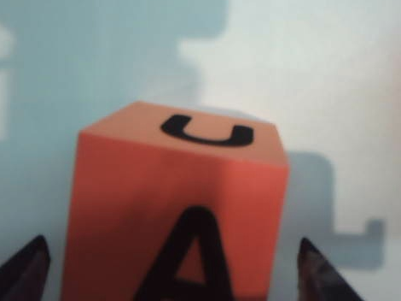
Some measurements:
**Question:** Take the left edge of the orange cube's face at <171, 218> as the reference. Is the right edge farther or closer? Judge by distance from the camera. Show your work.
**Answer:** Normal (right, down, forward): [-0.12, 0.24, -0.96]
Result: closer

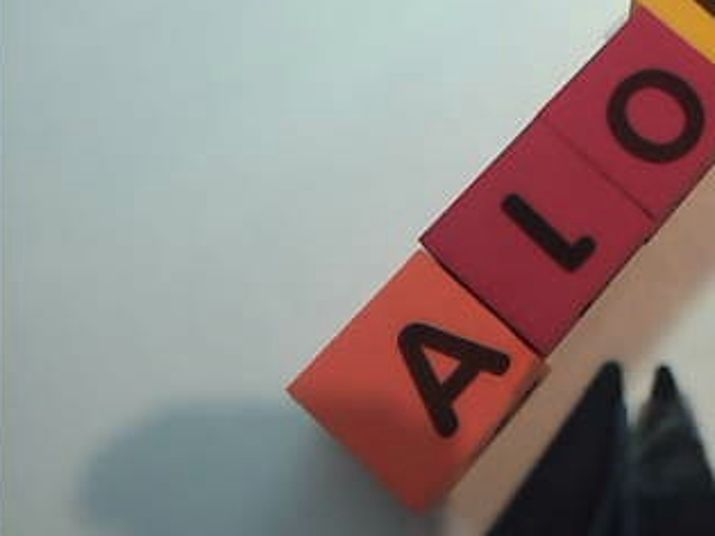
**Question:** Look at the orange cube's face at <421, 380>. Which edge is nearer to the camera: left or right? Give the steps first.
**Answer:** Normal (right, down, forward): [-0.21, -0.15, -0.97]
Result: the right edge

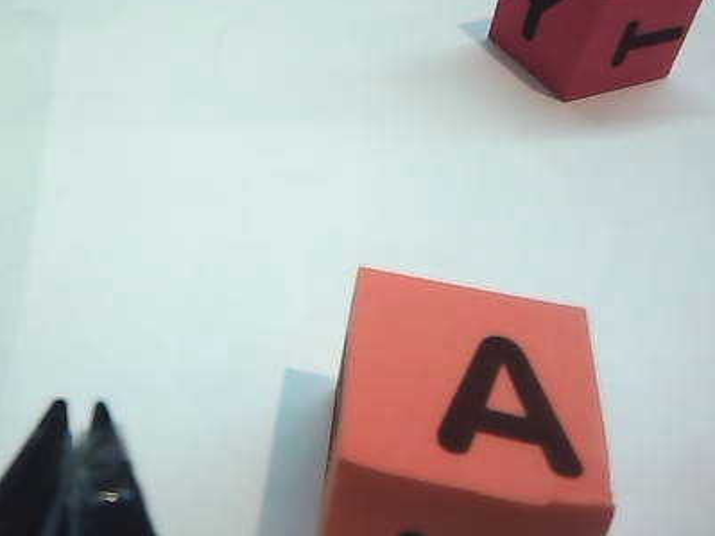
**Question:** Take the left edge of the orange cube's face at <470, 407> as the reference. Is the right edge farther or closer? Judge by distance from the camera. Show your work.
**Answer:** Normal (right, down, forward): [0.12, -0.66, -0.74]
Result: farther

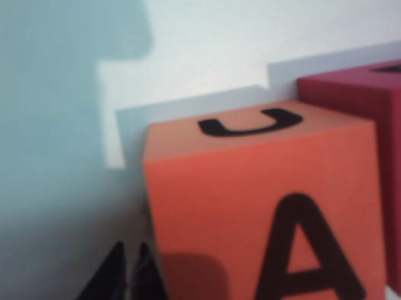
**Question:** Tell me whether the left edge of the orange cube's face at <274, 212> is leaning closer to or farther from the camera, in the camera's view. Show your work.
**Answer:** Normal (right, down, forward): [0.13, 0.22, -0.97]
Result: closer to the camera

